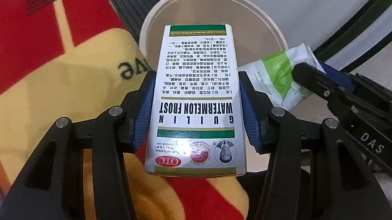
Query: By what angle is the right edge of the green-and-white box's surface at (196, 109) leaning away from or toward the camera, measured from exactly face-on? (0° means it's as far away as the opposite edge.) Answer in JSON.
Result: {"direction": "none", "degrees": 0}
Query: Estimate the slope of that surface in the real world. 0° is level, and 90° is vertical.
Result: 17°
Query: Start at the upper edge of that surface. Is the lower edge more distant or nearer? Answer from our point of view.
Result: nearer
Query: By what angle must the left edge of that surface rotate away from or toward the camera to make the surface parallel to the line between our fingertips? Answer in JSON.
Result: {"turn": "toward", "degrees": 1}
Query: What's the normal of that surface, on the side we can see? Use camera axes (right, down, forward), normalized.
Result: (-0.01, -0.30, -0.95)
